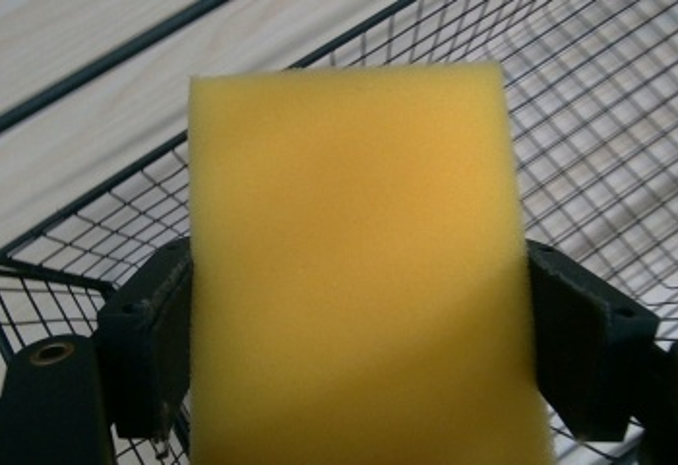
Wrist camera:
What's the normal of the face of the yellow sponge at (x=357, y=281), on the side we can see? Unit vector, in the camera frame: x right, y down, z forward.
[0.05, -0.12, -0.99]
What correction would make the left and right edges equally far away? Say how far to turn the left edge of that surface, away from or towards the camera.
turn it away from the camera by 5°
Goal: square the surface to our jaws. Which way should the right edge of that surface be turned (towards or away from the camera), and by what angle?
0°
